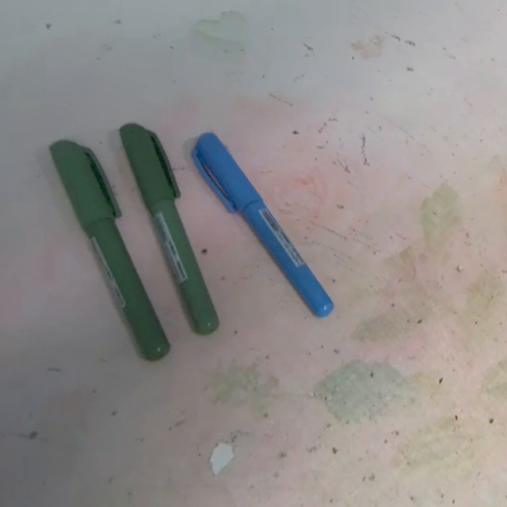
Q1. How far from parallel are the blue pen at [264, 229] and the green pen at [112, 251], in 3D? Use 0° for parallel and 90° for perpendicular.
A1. 8°

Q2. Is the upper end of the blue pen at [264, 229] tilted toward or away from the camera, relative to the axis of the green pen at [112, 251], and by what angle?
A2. 1° toward the camera

